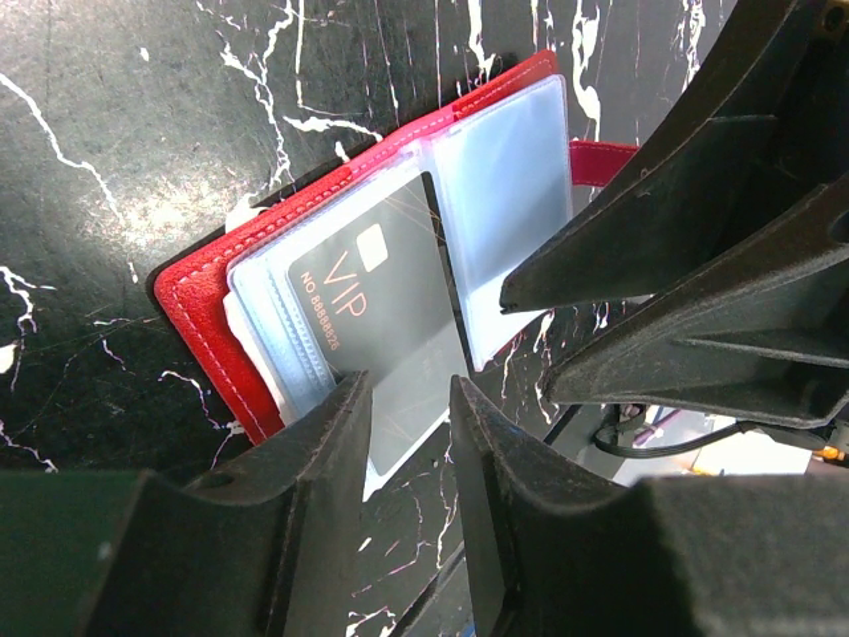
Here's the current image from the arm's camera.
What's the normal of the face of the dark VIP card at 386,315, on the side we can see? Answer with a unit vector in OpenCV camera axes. x=0.74, y=0.25, z=-0.62
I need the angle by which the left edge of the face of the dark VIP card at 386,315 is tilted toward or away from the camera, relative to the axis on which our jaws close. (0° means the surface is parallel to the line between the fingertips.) 47 degrees toward the camera
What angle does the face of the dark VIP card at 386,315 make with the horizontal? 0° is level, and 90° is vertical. 1 degree
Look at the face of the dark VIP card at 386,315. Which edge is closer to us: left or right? The left edge
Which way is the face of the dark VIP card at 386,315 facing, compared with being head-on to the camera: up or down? Down
